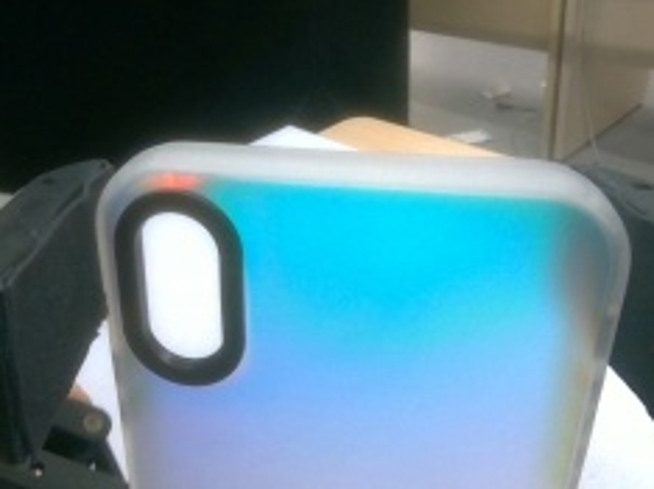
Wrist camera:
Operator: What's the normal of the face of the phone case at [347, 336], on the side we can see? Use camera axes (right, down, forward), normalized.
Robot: (0.03, 0.43, -0.90)
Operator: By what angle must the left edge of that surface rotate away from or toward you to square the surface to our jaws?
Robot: Turn it 2° toward me.
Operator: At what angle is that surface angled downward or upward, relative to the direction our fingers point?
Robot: 0°.
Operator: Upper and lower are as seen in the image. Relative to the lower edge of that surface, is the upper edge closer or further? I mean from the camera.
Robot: Closer.
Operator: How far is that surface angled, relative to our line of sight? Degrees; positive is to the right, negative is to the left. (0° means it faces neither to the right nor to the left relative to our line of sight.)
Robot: 4
